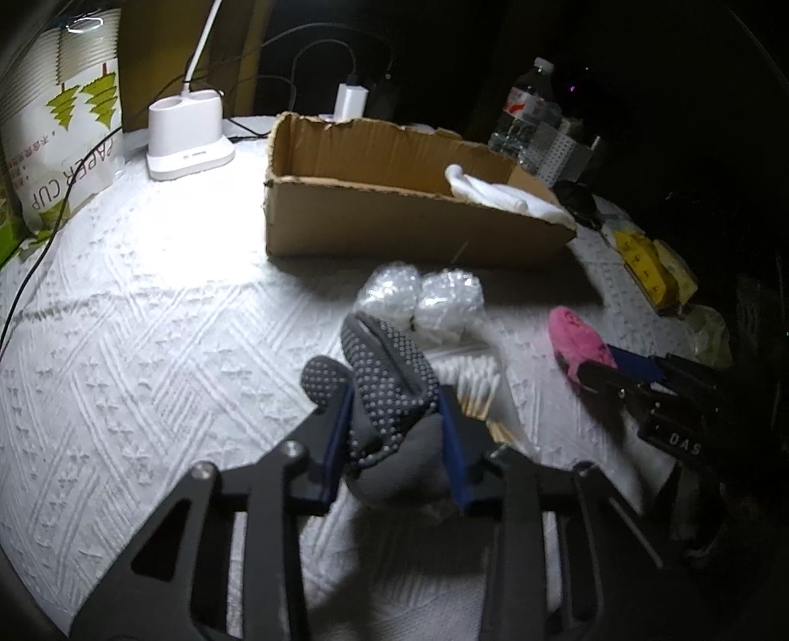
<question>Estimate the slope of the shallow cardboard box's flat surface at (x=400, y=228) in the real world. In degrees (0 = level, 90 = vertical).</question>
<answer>80°.</answer>
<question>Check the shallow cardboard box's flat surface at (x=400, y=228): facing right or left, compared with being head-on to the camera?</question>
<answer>Right.</answer>
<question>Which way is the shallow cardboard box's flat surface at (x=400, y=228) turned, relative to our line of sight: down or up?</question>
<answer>Down.</answer>
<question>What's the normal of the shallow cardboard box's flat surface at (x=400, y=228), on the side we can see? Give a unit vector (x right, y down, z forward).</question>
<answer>[0.18, 0.90, -0.40]</answer>
